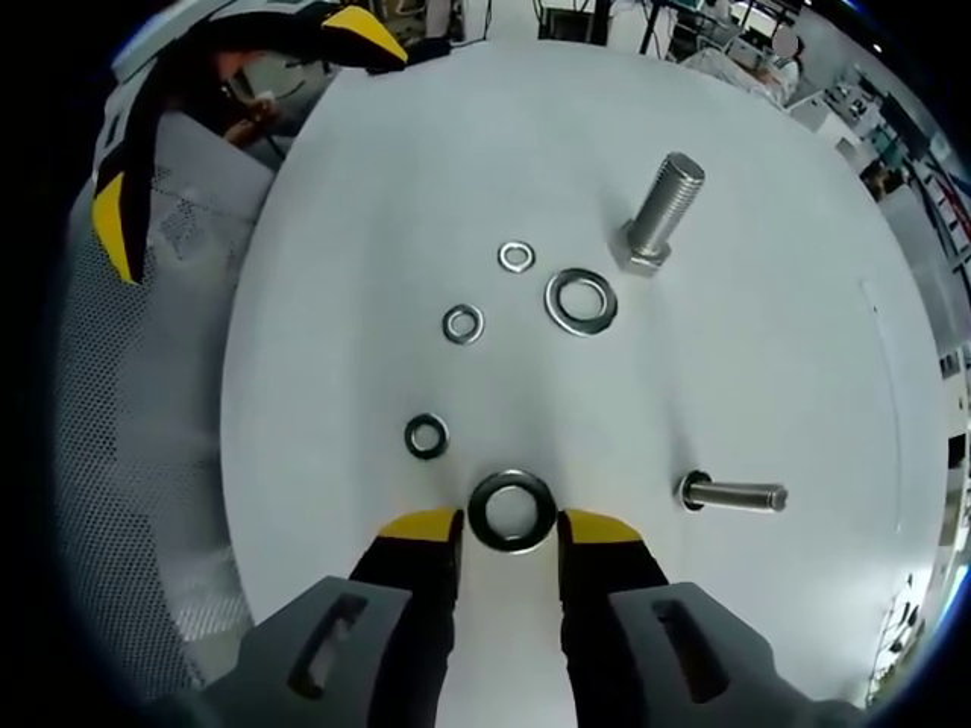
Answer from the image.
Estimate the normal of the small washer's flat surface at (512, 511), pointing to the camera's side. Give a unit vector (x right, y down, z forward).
(-0.04, -0.29, -0.95)
